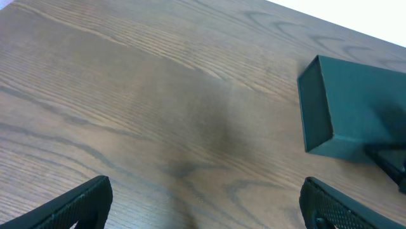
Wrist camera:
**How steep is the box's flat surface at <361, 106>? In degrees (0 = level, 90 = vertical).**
1 degree

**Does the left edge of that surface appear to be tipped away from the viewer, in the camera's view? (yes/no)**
no

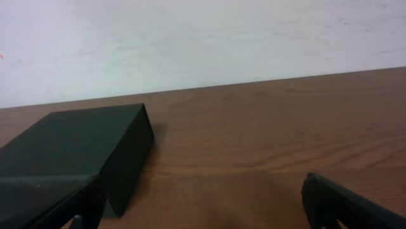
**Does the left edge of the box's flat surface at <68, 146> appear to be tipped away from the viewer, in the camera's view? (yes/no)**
yes

